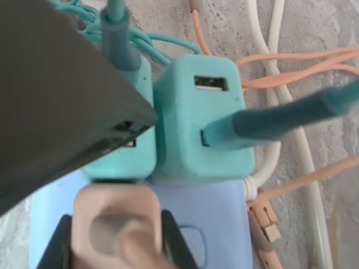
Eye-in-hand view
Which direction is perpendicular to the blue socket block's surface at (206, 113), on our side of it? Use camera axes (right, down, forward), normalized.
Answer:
[0.38, -0.19, -0.91]
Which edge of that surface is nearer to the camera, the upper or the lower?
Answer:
Lower
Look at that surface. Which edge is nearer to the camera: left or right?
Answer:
Left
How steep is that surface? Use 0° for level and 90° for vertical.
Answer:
7 degrees
